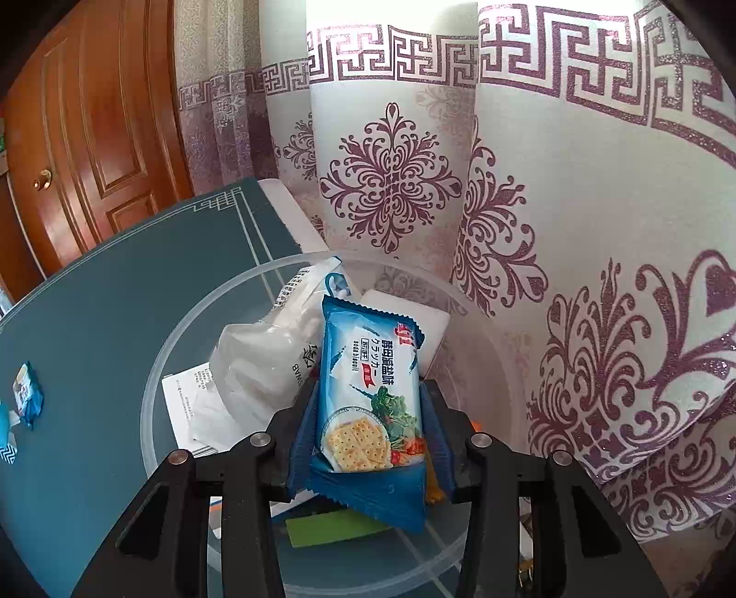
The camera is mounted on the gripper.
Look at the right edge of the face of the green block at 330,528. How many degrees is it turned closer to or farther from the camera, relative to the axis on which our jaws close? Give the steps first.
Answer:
Normal (right, down, forward): x=0.01, y=-0.67, z=-0.74
Line between the fingertips: x=1.00, y=0.00, z=0.00
Result: 1 degree farther
